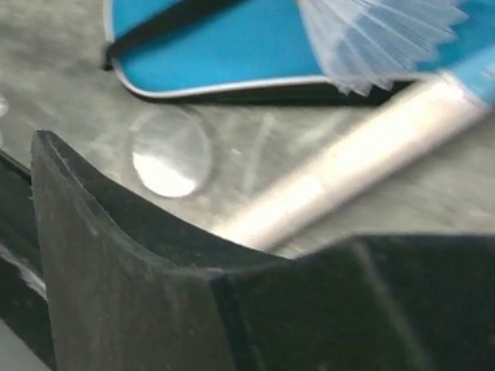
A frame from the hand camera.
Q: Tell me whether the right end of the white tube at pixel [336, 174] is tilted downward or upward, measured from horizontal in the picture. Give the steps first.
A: Ends: right [465, 88]; left [226, 249]
Result: Upward.
